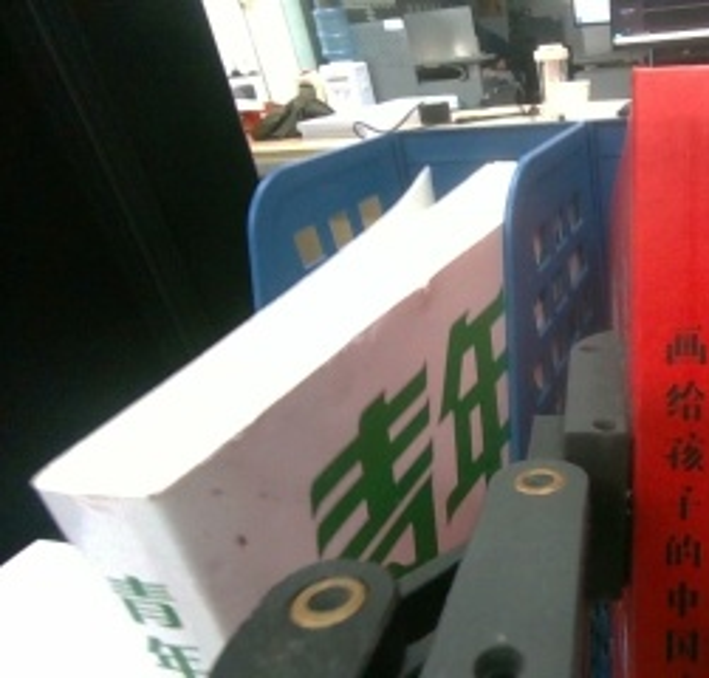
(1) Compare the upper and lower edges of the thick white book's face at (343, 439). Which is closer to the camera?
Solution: Upper.
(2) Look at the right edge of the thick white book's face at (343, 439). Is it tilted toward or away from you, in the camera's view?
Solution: Away.
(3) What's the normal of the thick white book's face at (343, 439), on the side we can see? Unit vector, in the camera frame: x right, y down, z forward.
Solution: (0.82, 0.07, -0.57)
